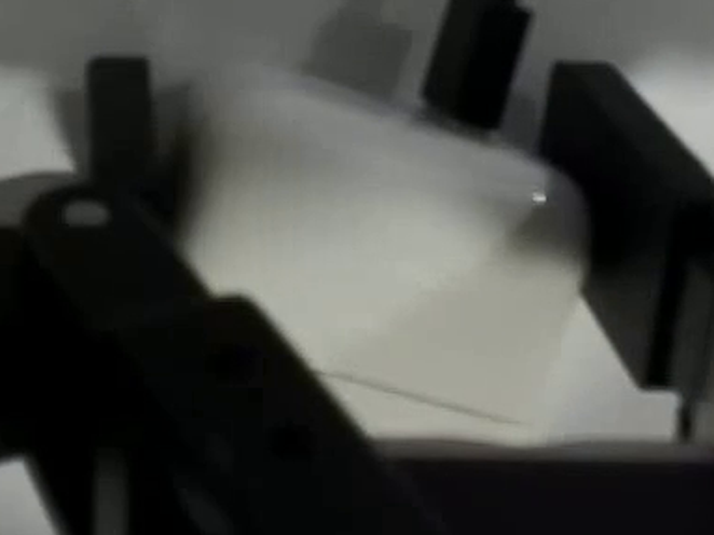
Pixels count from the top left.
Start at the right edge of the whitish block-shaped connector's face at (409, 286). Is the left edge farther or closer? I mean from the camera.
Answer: Closer.
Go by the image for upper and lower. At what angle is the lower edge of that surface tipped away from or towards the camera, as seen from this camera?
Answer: 23 deg away from the camera.
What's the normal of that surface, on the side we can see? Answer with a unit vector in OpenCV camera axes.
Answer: (0.17, 0.37, -0.91)
